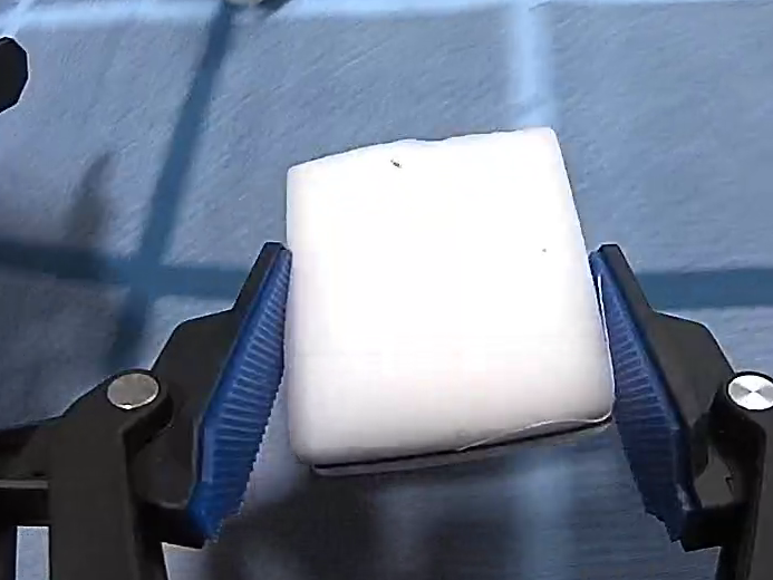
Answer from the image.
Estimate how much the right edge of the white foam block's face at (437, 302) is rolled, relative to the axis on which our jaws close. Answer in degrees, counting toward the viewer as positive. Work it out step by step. Normal (right, down, forward): x=-0.15, y=-0.36, z=-0.92
Line between the fingertips: x=1.00, y=0.01, z=-0.07
Result: 5
